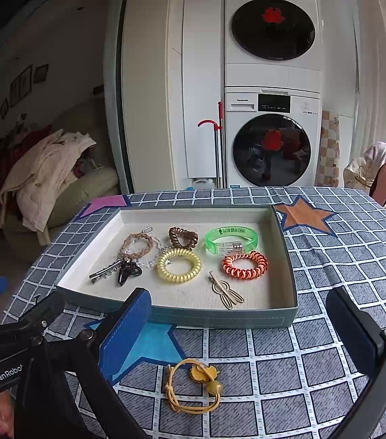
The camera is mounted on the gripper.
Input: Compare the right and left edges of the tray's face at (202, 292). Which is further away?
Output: left
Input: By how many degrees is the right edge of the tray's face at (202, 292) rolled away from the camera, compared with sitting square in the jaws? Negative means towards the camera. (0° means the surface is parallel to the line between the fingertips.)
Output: 0
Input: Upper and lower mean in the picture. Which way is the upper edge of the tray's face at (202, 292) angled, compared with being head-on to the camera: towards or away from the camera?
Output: away
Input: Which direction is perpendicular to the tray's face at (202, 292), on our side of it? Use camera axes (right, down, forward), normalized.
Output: (-0.12, -0.86, -0.50)
